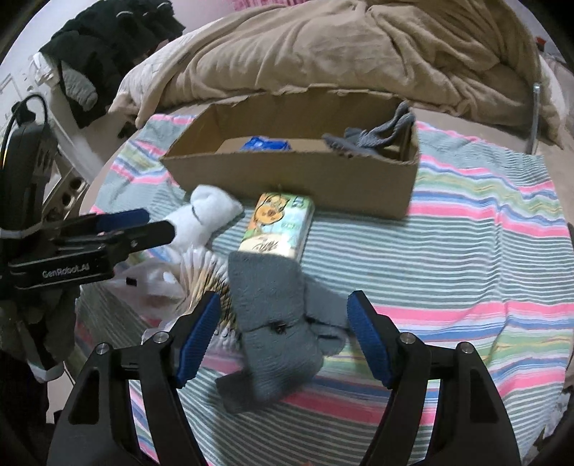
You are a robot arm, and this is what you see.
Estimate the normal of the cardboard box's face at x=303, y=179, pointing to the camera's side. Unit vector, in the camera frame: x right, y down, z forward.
[-0.29, 0.86, -0.42]

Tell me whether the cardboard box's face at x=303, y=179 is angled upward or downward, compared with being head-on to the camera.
down

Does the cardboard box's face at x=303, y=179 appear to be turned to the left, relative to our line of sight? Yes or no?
yes

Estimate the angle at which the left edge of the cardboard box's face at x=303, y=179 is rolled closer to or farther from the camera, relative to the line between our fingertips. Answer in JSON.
{"direction": "farther", "degrees": 17}

